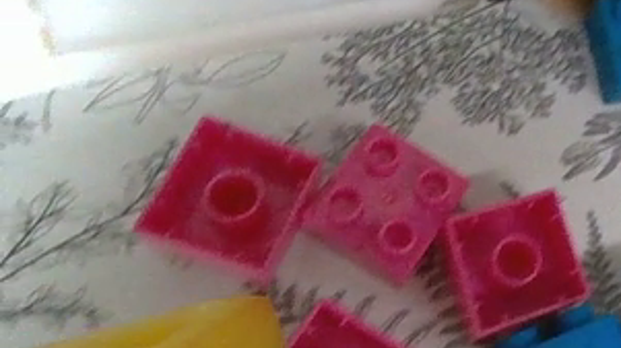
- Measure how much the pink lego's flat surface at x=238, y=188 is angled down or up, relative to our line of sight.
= Up by 10°
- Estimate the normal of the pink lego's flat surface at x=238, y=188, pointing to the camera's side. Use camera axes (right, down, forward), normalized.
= (-0.01, -0.19, -0.98)
